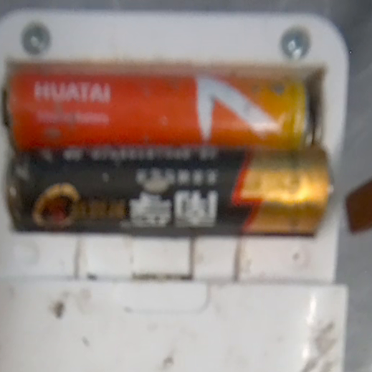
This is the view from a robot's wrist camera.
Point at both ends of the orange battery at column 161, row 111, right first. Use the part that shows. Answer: column 316, row 111 and column 6, row 111
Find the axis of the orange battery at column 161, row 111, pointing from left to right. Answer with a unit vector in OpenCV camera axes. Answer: x=1.00, y=0.01, z=0.08
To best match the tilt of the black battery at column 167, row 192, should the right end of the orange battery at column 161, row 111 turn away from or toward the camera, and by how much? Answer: Turn it 3° toward the camera.
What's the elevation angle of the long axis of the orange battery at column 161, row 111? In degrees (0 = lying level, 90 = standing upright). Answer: 2°.
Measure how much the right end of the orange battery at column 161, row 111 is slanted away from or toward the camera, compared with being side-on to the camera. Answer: 2° away from the camera.
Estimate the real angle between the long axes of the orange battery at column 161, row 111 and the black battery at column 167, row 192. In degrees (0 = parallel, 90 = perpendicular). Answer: 3°.
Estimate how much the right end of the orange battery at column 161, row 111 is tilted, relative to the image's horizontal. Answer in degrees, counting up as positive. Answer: 0
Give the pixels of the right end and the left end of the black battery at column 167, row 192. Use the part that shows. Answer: column 329, row 195 and column 6, row 189
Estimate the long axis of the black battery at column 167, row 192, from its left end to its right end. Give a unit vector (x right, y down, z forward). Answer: x=1.00, y=0.03, z=0.02
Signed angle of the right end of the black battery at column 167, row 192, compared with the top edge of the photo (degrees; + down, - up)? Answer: 1
